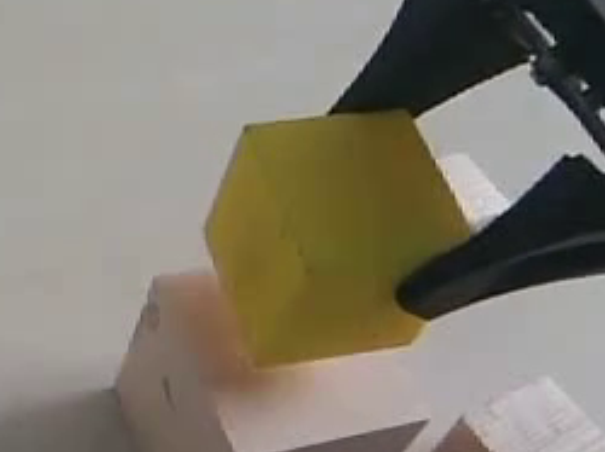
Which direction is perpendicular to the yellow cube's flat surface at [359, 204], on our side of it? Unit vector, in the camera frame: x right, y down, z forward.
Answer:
x=0.30, y=-0.56, z=-0.77
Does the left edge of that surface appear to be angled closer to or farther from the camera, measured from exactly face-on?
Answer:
Closer to the camera.
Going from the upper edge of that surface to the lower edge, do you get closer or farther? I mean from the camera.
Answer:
Closer.
